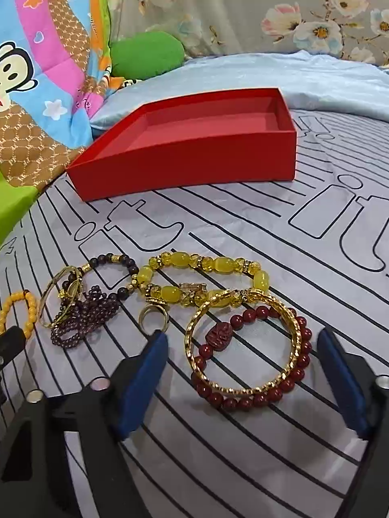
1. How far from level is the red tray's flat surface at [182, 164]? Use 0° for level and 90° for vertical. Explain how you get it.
Normal (right, down, forward): [-0.18, 0.79, -0.58]
Up: [-0.23, -0.64, -0.74]
Result: 88°.
